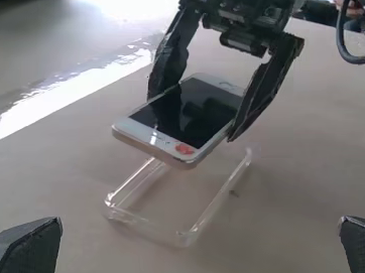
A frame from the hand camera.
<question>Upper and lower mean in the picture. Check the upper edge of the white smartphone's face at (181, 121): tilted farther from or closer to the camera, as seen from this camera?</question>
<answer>Farther.</answer>
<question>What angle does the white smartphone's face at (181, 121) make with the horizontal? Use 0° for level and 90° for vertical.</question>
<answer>4°.</answer>
